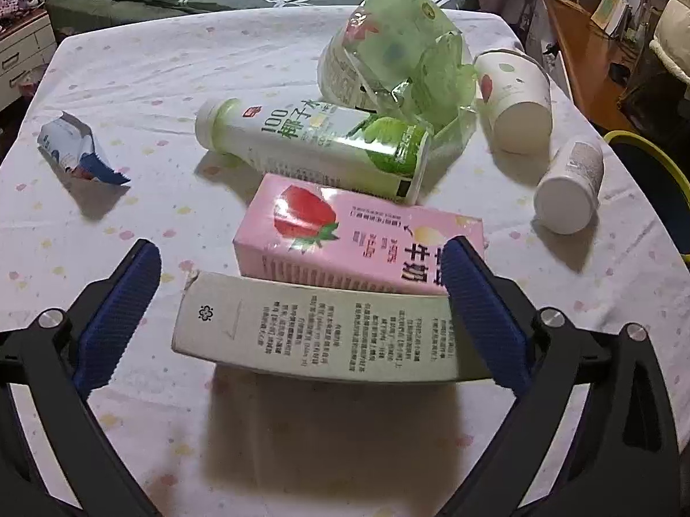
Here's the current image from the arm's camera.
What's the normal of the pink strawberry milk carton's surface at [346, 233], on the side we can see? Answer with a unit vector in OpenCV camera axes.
(0.15, -0.50, -0.85)

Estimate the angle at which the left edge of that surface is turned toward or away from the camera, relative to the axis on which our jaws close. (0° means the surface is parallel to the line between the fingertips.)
Toward by 2 degrees

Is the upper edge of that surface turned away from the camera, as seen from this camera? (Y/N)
Y

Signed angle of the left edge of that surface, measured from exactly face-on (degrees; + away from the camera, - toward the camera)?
-10

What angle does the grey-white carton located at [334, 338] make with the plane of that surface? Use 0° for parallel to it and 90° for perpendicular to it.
2 degrees

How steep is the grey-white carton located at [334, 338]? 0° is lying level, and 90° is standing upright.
0 degrees

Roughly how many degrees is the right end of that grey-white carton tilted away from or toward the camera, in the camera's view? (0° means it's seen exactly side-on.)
Away by 4 degrees

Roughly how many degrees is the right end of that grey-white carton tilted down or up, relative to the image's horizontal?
Down by 8 degrees

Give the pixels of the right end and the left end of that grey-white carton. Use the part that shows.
[491, 346] and [179, 305]

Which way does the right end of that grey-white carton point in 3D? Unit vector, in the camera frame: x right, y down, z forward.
(0.99, 0.15, 0.05)

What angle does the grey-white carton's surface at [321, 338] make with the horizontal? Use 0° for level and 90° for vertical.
3 degrees

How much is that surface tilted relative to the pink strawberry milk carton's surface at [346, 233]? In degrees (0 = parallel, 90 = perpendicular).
4 degrees

